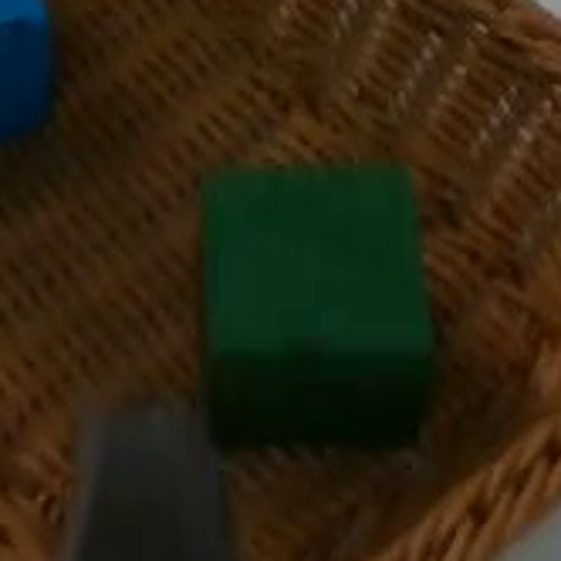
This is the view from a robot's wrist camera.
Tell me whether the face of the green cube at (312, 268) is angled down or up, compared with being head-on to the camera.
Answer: Up.
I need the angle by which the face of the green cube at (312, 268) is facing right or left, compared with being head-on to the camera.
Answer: Right by 6 deg.
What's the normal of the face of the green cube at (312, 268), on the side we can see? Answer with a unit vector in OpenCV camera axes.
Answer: (0.09, -0.48, -0.87)
